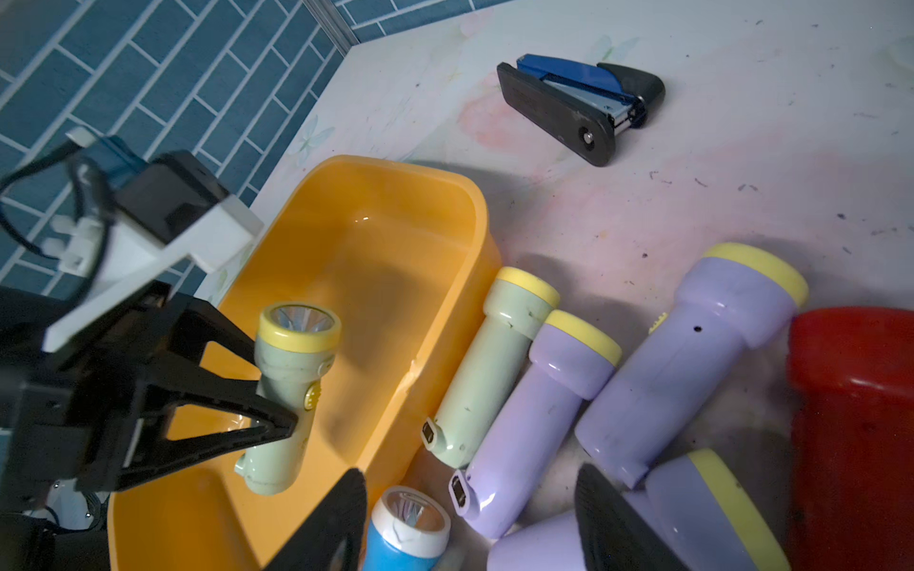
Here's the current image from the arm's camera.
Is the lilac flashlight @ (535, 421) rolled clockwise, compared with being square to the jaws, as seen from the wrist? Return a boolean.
true
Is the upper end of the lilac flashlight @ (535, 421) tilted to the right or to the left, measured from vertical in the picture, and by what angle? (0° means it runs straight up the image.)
29 degrees right
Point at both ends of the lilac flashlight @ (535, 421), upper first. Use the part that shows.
(589, 324) and (474, 530)
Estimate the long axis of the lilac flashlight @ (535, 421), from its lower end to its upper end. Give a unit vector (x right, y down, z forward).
(0.53, -0.85, 0.05)
